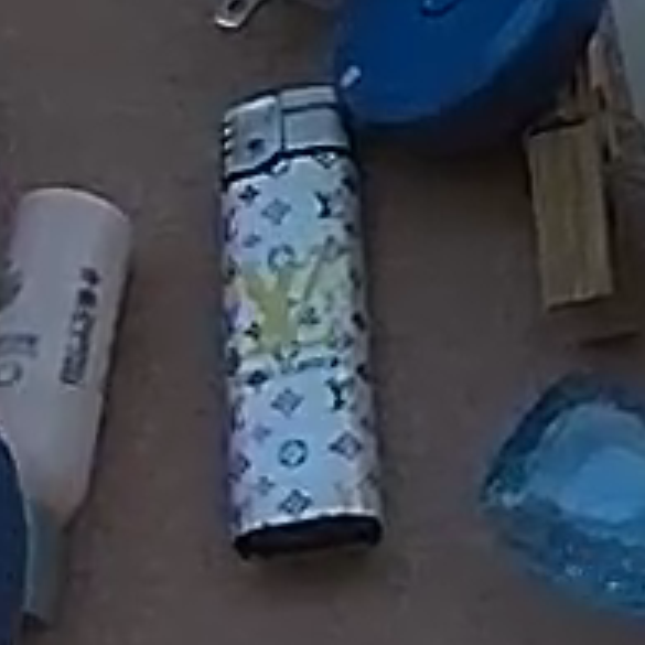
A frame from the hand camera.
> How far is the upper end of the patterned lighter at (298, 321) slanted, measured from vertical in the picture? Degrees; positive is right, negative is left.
-3
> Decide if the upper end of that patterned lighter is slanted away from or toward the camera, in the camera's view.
away
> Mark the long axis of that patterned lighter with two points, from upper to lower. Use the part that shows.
(287, 88) and (313, 554)
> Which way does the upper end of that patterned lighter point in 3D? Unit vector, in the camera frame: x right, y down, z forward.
x=-0.04, y=-0.84, z=0.54
